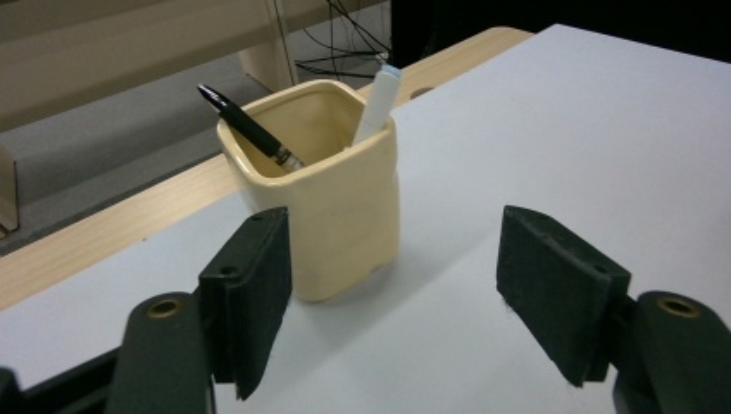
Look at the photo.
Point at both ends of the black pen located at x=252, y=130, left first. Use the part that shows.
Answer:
x=199, y=85 and x=299, y=171
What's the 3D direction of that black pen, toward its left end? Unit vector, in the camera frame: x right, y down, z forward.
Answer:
(-0.68, -0.61, -0.41)
